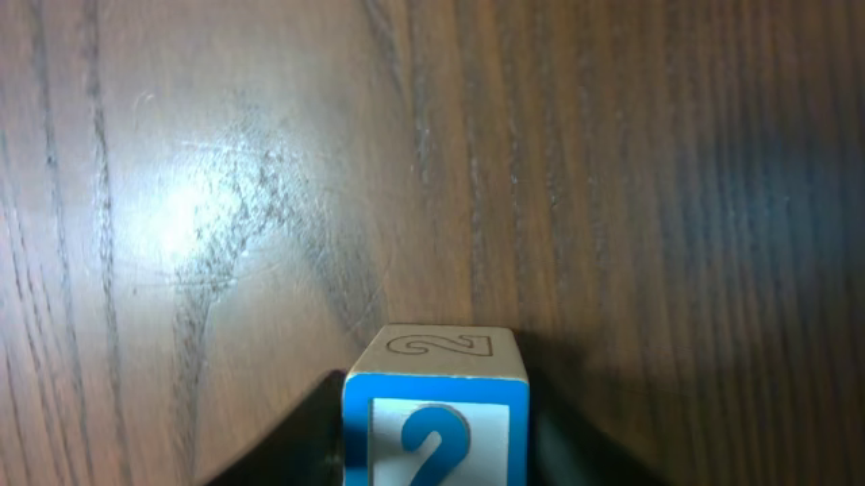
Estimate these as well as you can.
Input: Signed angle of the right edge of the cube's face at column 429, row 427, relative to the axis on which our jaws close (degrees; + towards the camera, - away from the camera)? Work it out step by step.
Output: Normal (right, down, forward): x=-0.05, y=0.09, z=-0.99
Line between the fingertips: x=1.00, y=0.01, z=0.00
Result: 3
